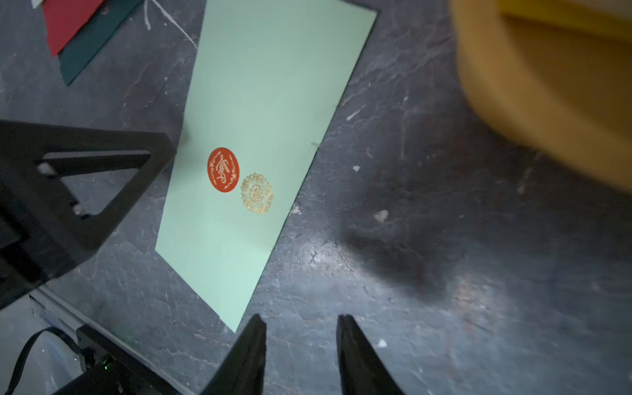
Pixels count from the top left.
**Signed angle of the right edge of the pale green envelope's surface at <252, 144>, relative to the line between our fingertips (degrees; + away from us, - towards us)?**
-25

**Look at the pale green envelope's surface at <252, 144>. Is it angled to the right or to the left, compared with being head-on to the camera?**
left

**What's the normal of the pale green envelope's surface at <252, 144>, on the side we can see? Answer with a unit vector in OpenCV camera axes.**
x=-0.38, y=0.16, z=-0.91

